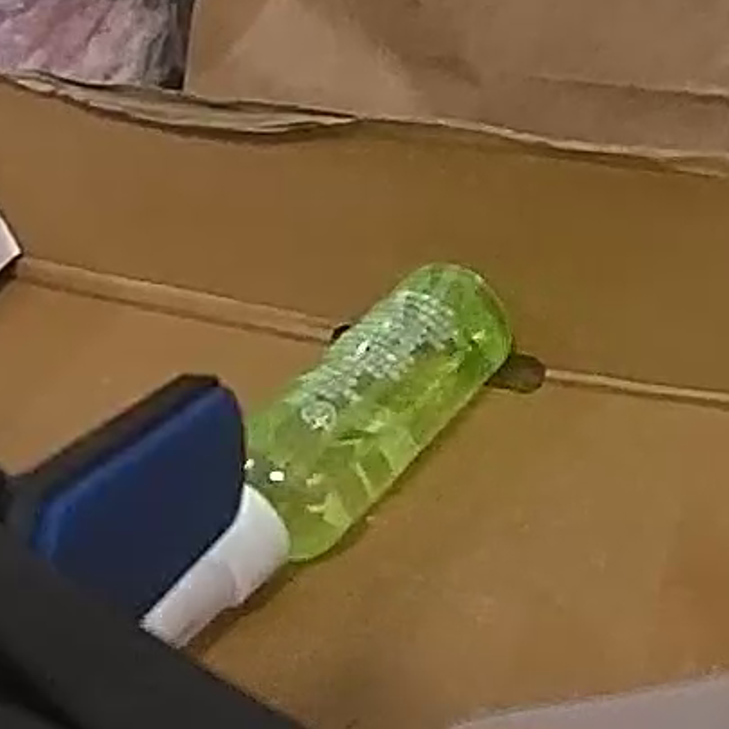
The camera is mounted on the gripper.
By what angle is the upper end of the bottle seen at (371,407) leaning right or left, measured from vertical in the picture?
39 degrees right.
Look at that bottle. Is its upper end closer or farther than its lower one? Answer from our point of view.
Farther.
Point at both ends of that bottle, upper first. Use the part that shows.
(477,274) and (266,539)
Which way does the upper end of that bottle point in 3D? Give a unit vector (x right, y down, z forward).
[0.54, -0.64, 0.55]
